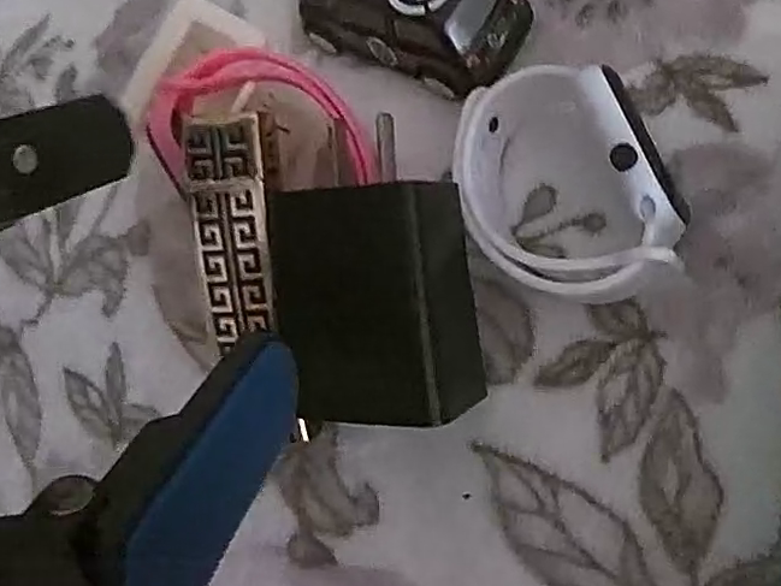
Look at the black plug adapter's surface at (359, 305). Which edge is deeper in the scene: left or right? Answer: left
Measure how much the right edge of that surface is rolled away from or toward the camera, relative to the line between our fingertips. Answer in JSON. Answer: {"direction": "toward", "degrees": 11}
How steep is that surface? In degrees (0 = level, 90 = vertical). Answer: 16 deg
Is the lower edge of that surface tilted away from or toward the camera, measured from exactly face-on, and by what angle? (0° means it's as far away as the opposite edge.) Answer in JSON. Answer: {"direction": "away", "degrees": 5}
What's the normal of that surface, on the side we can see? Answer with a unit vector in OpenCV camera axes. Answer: [-0.44, 0.06, -0.90]
